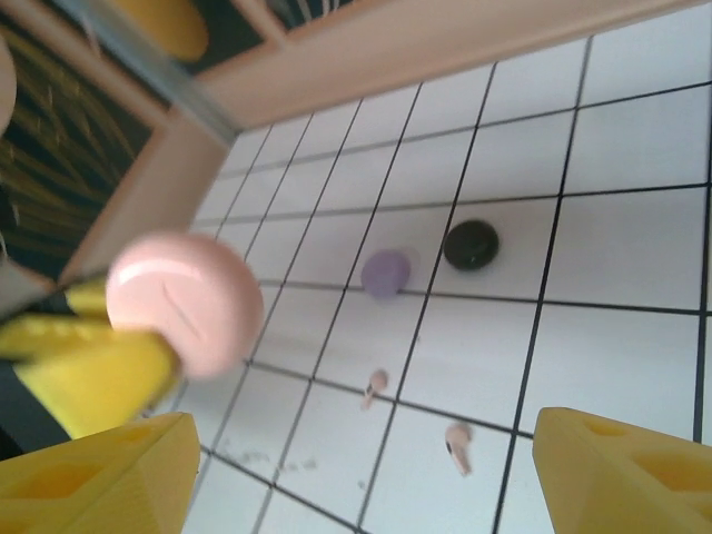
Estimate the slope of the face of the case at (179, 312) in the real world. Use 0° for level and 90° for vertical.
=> 55°
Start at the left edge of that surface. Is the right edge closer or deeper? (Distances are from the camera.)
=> closer
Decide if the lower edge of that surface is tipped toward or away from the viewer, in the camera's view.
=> away
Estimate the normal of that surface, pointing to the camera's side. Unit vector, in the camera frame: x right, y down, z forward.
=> (-0.18, 0.31, -0.93)
